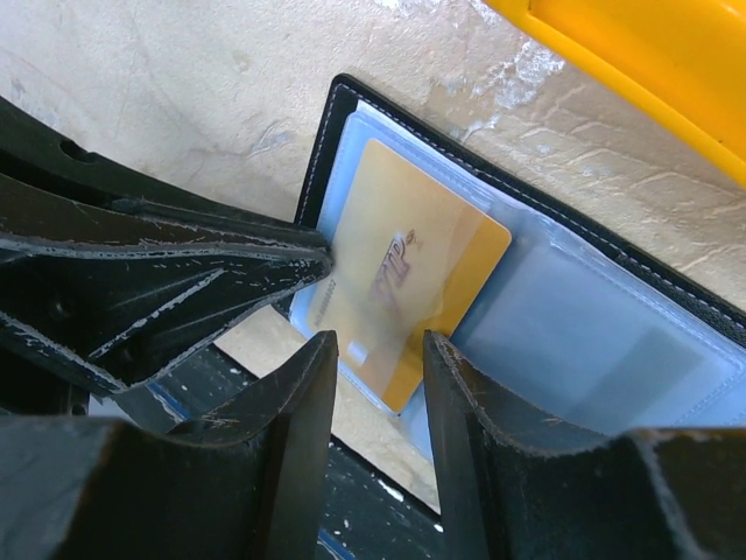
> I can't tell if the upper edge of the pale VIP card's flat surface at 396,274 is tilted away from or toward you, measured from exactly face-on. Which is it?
toward
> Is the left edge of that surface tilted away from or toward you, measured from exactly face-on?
away
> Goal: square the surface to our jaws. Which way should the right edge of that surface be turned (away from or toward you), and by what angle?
turn it away from me by 34 deg
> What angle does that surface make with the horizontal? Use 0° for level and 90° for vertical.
1 deg
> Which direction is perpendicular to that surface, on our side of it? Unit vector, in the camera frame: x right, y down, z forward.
[-0.58, 0.27, -0.77]
